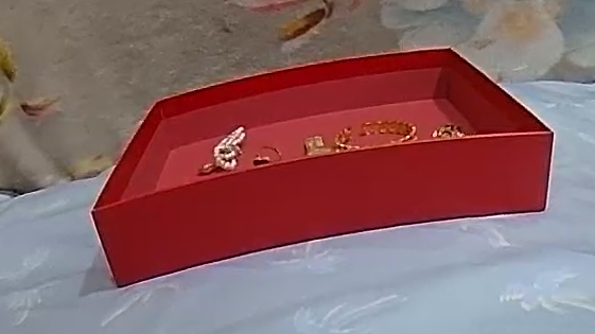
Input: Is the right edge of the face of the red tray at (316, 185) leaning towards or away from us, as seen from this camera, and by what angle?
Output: away from us by 4 deg
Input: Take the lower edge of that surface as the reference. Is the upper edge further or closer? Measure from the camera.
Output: closer
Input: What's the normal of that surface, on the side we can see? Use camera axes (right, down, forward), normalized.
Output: x=0.05, y=0.32, z=-0.95
